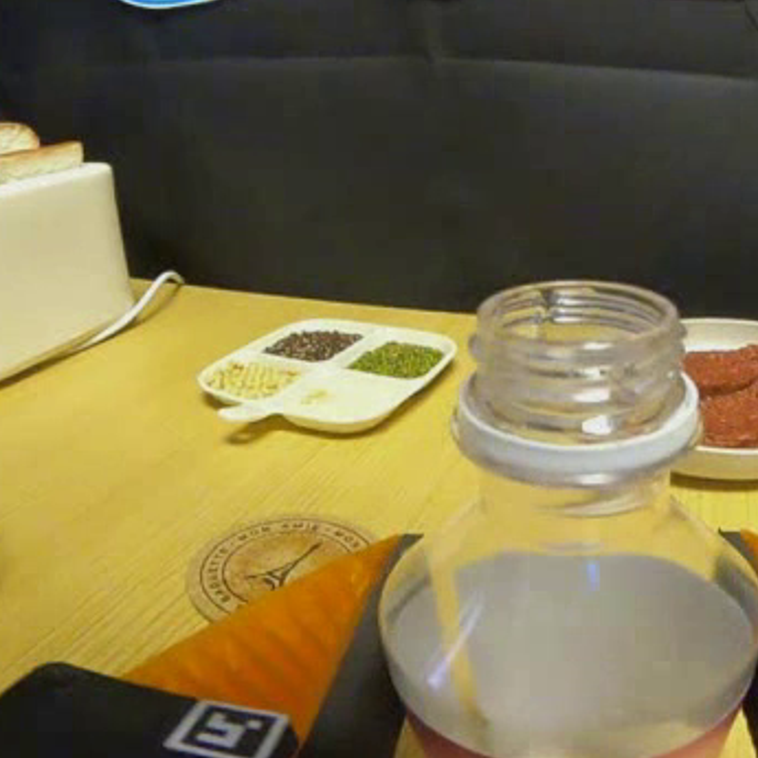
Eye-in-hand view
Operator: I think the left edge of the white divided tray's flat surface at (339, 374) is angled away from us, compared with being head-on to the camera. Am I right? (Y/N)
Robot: Y
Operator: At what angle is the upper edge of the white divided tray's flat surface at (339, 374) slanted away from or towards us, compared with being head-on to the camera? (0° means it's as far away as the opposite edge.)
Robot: 67° away from us.
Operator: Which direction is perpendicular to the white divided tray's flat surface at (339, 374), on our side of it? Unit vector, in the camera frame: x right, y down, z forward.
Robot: [-0.07, -0.91, -0.40]
